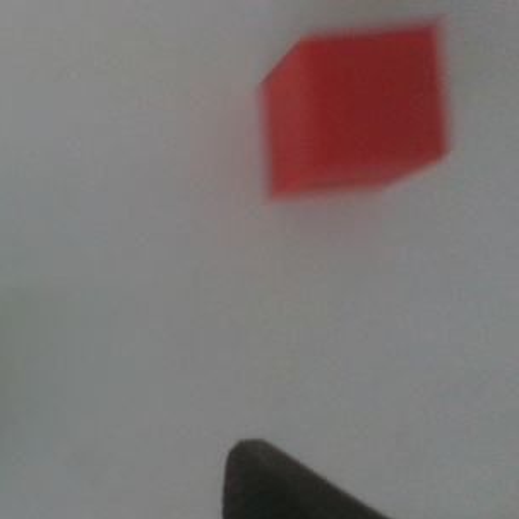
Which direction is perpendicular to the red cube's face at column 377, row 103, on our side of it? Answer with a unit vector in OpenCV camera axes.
[0.25, -0.11, -0.96]
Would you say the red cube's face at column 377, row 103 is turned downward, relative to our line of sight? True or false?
False
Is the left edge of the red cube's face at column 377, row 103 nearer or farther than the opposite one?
Nearer
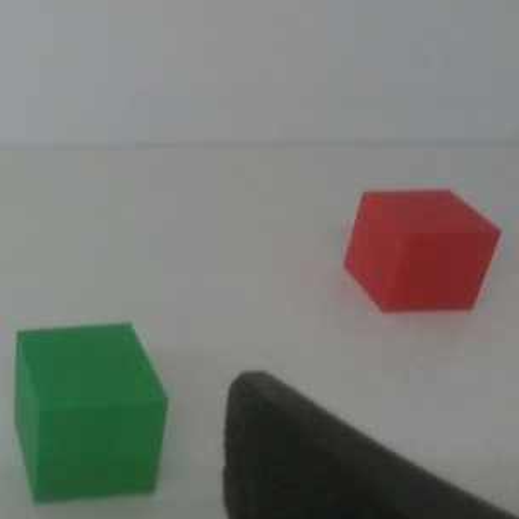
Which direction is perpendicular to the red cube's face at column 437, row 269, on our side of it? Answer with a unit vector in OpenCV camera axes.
[0.31, 0.54, -0.78]
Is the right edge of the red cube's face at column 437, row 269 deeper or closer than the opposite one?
Deeper
